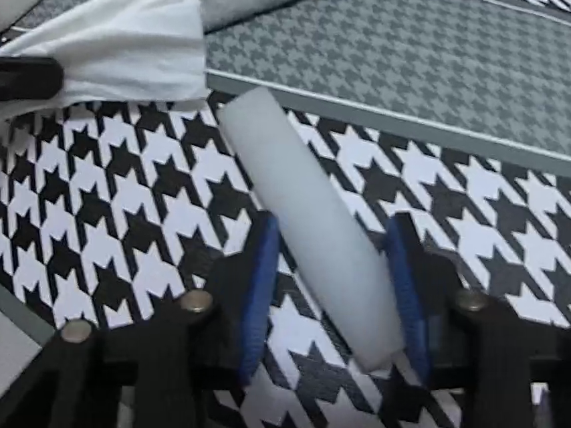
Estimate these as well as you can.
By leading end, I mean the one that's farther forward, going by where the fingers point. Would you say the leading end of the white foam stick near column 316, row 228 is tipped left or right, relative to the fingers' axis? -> left
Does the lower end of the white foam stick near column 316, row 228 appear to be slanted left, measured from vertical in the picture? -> no
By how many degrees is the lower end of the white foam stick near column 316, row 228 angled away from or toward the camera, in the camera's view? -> toward by 26°
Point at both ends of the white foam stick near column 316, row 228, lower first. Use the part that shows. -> column 396, row 356 and column 241, row 95
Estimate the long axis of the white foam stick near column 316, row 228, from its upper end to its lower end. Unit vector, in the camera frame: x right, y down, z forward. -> [0.43, 0.79, -0.44]
